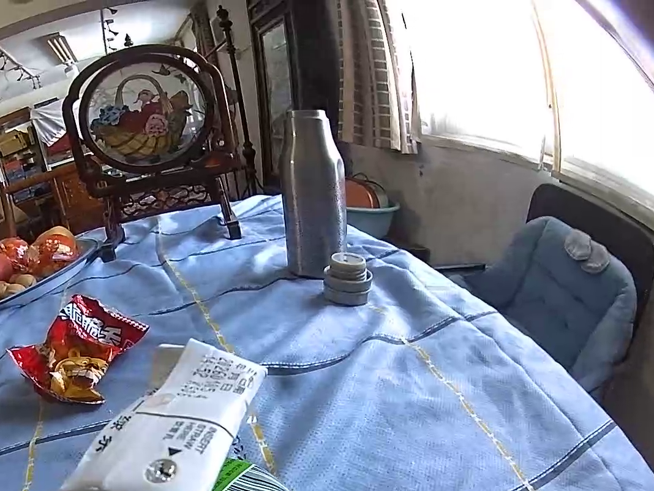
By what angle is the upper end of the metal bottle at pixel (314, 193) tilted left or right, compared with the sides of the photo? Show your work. Ends: upper (309, 110); lower (315, 277)
Result: 2 degrees left.
